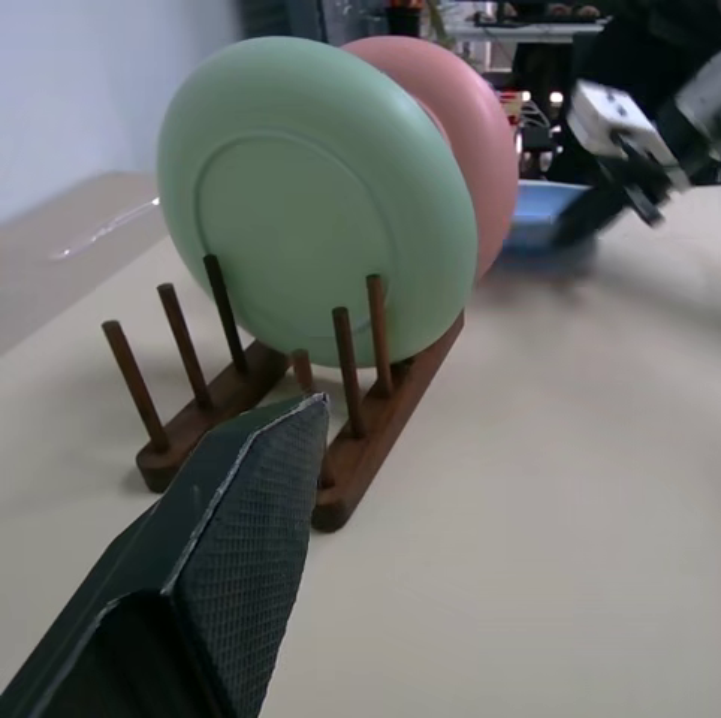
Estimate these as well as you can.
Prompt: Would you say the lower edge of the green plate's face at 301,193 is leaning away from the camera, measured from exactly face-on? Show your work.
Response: Normal (right, down, forward): (-0.41, 0.56, -0.72)
Result: Yep.

